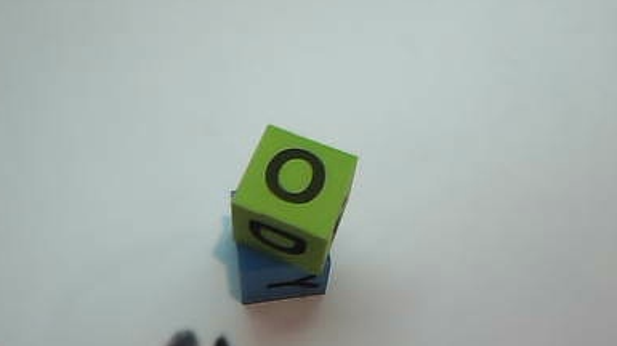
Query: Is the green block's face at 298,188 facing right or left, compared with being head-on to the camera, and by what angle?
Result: right by 4°
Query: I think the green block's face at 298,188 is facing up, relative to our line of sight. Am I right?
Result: yes
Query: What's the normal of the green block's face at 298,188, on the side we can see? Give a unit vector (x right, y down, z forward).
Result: x=0.08, y=-0.45, z=-0.89
